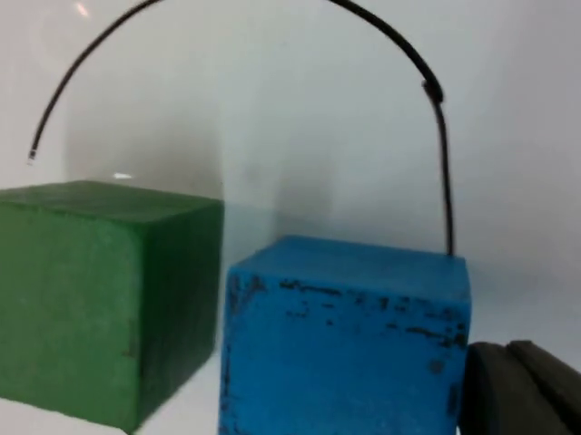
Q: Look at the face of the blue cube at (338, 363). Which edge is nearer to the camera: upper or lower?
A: upper
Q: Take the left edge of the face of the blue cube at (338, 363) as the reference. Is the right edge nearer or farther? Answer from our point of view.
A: nearer
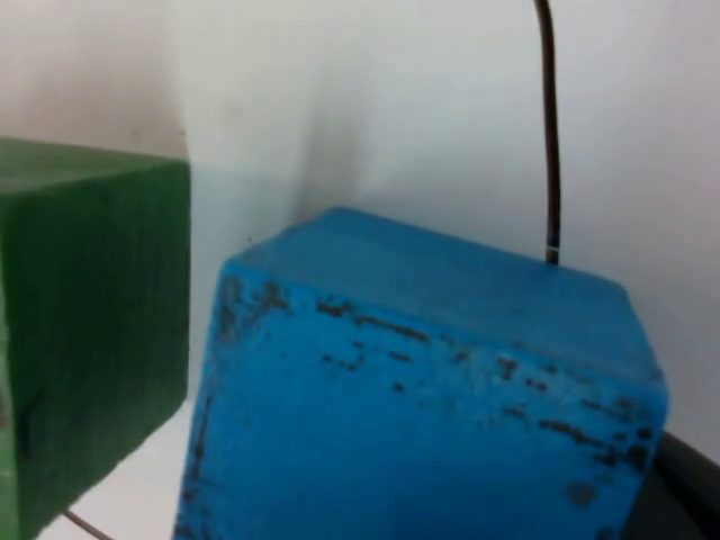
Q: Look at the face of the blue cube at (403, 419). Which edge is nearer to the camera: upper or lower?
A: upper
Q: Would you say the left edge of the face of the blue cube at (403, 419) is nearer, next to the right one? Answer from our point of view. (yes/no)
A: no
